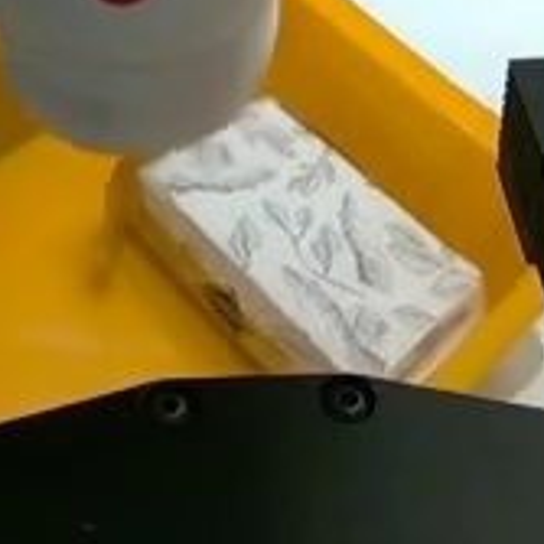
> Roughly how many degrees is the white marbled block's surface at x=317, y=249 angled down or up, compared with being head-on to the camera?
Up by 36°.
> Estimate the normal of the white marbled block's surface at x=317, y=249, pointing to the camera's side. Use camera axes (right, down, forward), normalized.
(0.26, -0.55, -0.80)
